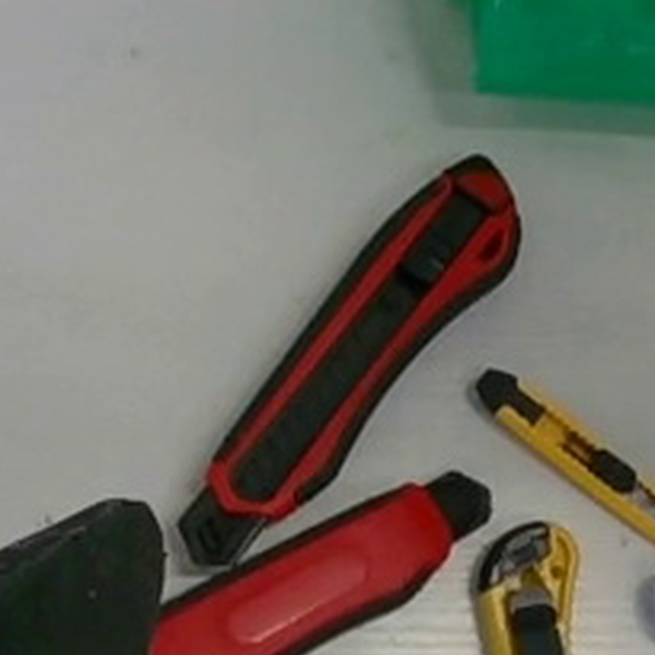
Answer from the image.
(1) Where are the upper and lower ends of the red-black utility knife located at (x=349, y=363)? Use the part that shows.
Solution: (x=501, y=172) and (x=193, y=561)
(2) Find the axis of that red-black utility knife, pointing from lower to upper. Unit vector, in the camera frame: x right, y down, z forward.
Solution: (0.58, -0.72, 0.37)
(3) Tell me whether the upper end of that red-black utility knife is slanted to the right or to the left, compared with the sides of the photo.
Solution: To the right
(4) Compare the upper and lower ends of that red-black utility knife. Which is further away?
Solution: The upper end
